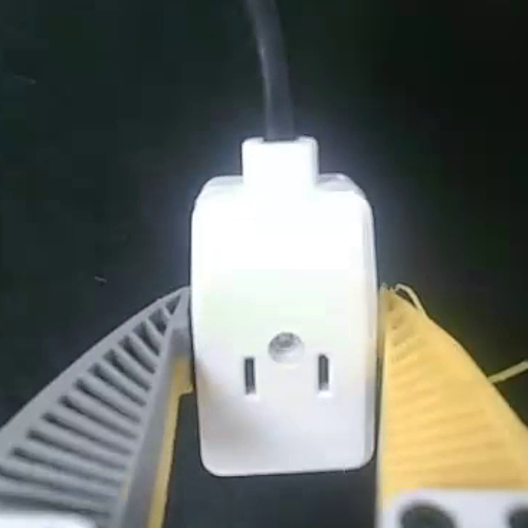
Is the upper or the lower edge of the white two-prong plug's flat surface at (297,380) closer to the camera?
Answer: upper
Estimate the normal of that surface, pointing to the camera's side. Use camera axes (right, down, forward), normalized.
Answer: x=-0.02, y=0.18, z=-0.98
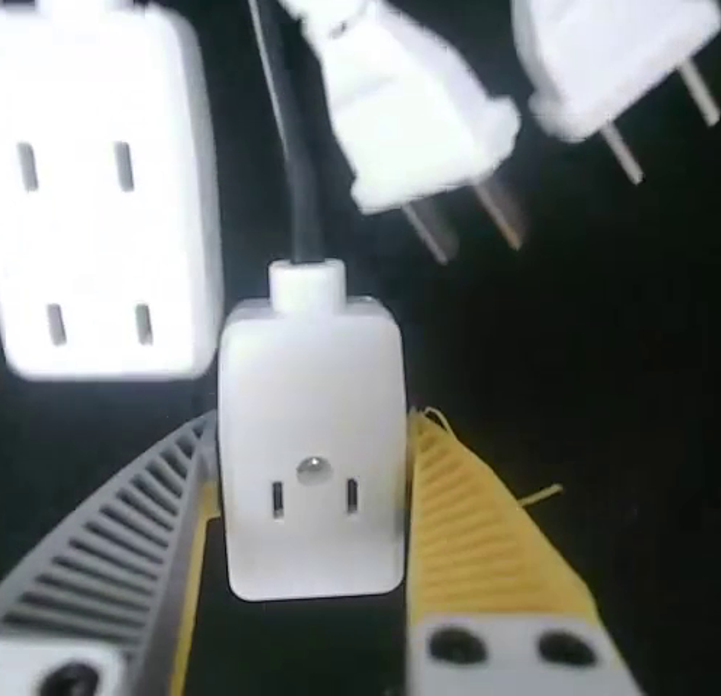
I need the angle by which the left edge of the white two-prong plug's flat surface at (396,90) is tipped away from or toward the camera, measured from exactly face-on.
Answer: 22 degrees away
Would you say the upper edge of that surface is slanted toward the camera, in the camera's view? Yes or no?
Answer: yes
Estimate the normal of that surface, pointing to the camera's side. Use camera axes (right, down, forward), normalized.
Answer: x=-0.40, y=0.59, z=-0.70
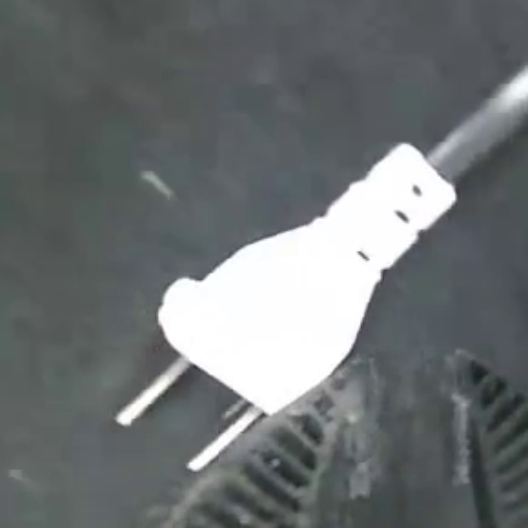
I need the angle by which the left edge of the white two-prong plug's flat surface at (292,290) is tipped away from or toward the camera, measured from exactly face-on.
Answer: 9 degrees toward
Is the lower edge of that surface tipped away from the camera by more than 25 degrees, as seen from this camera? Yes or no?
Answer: no
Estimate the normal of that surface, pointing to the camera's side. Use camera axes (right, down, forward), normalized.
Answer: x=0.11, y=0.21, z=-0.97
